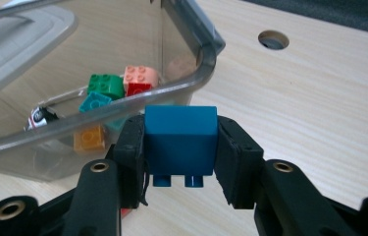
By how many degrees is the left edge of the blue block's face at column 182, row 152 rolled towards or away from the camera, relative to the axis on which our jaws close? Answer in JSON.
{"direction": "away", "degrees": 2}

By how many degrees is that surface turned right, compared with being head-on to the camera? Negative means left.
4

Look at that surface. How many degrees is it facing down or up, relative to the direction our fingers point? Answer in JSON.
{"direction": "down", "degrees": 4}

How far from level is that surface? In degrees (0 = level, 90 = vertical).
51°

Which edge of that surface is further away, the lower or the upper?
Lower

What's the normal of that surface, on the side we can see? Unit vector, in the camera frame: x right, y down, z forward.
(0.07, 0.36, -0.93)

